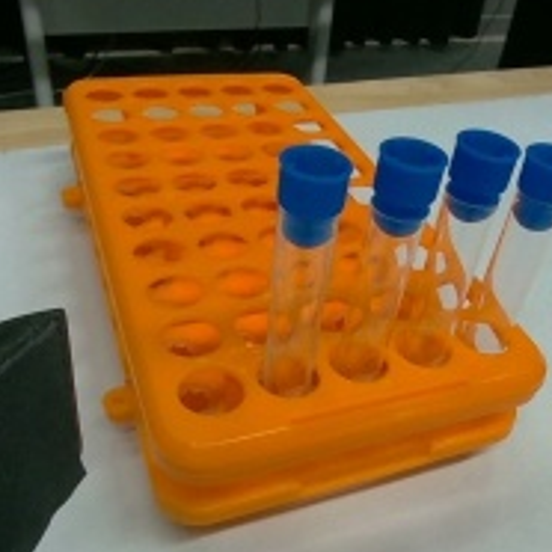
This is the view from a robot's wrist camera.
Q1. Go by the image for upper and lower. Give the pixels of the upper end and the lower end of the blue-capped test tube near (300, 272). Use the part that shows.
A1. (319, 146) and (282, 395)

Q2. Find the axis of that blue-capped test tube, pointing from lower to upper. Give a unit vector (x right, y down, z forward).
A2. [0.08, -0.74, -0.67]

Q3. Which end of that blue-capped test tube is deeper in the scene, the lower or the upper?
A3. Lower.

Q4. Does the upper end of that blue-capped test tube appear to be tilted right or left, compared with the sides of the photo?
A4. Right.

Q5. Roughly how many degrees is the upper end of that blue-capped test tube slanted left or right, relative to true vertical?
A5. Right by 1 degree.

